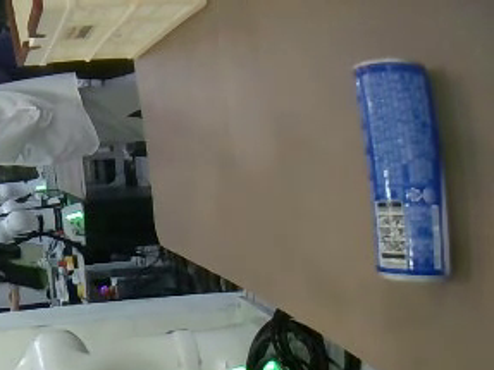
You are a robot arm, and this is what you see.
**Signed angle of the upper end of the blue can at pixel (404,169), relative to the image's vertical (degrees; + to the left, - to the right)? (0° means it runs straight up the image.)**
5

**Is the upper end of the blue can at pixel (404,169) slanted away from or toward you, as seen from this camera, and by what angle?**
2° away from me

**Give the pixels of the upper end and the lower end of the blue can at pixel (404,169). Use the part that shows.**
(389,60) and (410,278)

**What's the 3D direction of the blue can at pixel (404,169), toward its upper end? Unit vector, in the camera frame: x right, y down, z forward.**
x=-0.07, y=-1.00, z=0.02

